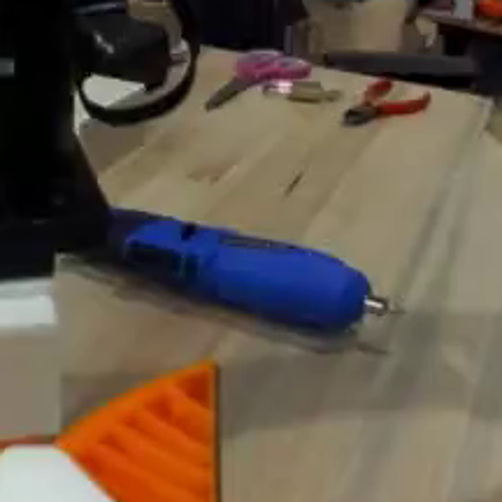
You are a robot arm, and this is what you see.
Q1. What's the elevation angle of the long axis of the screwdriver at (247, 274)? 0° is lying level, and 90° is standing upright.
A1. 0 degrees.

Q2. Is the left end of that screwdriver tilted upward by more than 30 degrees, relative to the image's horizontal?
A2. No.

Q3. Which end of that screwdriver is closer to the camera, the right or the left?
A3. Right.

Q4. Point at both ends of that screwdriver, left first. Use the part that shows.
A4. (106, 233) and (389, 315)

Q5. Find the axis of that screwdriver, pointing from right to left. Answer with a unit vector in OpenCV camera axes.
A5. [-0.91, -0.25, 0.32]

